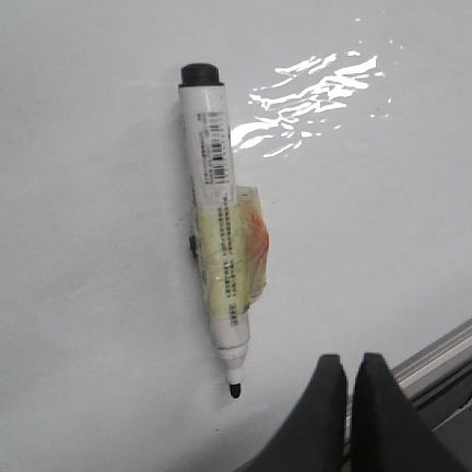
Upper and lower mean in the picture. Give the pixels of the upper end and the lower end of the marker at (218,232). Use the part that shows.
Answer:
(199,63) and (236,397)
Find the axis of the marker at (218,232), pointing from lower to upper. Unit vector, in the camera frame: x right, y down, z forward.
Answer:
(-0.09, -0.96, -0.25)
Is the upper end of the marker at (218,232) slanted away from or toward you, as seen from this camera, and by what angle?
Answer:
15 degrees toward me
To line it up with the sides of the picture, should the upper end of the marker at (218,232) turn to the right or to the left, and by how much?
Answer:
turn it 6 degrees to the right
